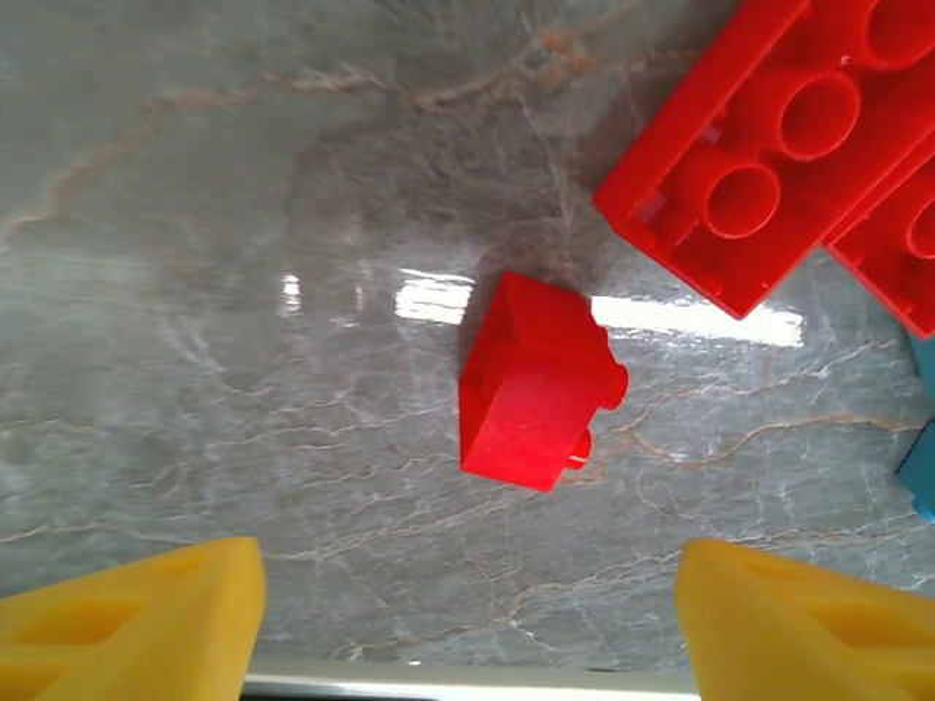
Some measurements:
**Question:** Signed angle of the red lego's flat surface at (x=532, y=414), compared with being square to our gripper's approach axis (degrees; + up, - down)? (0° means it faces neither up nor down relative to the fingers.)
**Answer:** -3

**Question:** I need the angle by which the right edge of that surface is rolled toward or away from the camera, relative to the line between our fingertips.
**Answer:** 0 degrees

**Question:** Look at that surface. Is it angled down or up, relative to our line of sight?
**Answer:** down

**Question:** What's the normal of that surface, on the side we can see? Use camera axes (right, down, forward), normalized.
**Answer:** (-0.01, 0.48, -0.88)

